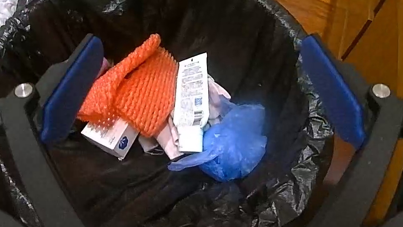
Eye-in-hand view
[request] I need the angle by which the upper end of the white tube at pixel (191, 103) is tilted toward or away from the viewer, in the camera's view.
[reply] away by 24 degrees
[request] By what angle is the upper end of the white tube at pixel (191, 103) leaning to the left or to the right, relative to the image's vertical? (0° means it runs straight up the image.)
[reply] 0 degrees
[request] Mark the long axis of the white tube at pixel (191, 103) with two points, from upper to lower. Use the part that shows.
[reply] (191, 52) and (191, 153)
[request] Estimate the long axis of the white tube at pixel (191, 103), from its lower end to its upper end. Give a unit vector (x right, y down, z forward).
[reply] x=-0.01, y=-0.94, z=0.35
